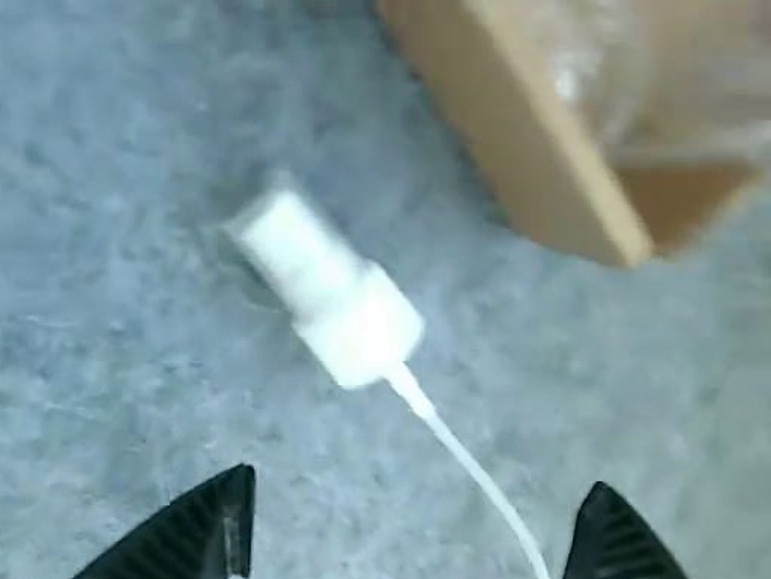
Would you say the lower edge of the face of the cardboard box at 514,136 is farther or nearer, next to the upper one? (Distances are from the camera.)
Farther.
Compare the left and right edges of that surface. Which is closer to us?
Right.
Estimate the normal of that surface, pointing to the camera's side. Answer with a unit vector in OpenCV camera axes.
[-0.77, 0.63, -0.12]
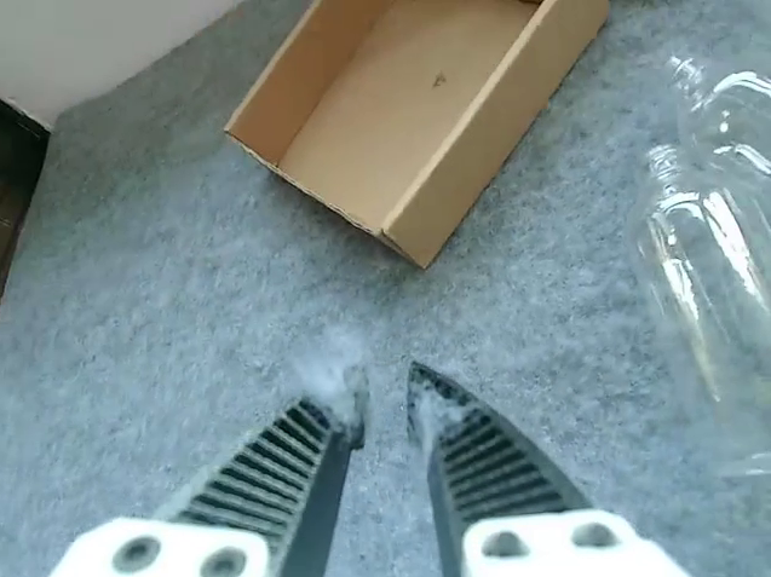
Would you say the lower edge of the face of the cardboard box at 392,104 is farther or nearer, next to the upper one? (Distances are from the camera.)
Nearer.
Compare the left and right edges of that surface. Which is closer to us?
Right.
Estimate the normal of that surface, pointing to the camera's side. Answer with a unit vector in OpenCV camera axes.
[-0.50, -0.32, -0.81]
